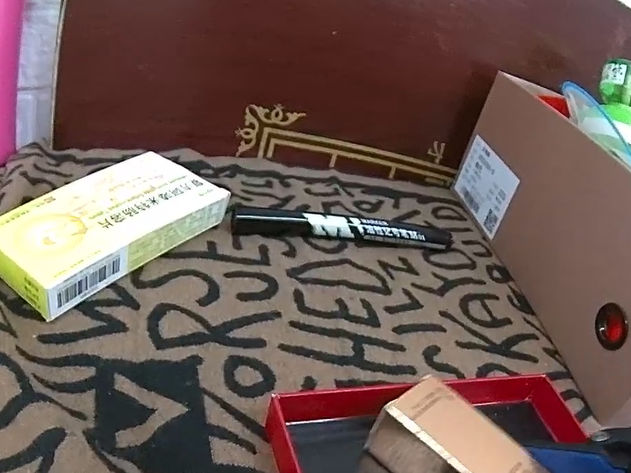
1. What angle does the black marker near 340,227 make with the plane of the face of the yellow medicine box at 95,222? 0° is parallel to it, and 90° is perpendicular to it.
1°
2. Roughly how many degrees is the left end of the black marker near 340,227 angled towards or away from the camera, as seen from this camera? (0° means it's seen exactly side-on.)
22° towards the camera
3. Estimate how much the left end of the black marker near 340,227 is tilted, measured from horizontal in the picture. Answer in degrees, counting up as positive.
7
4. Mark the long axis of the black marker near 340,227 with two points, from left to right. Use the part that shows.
230,217 and 451,243
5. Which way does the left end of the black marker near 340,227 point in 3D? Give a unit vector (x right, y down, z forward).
x=-0.94, y=-0.09, z=-0.32
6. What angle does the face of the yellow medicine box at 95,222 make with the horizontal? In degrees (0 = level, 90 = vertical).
5°
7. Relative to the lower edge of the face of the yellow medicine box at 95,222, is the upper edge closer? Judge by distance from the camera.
no
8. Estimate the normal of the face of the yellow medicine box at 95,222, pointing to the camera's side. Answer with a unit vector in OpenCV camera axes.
x=0.27, y=-0.79, z=-0.54
